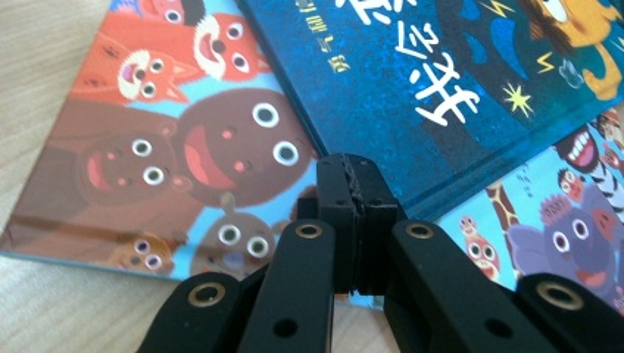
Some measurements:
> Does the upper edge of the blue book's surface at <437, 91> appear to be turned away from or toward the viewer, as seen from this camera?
Away
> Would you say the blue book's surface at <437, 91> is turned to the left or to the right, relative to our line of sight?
Right
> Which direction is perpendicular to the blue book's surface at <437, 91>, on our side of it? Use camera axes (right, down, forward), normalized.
(0.26, -0.28, -0.92)
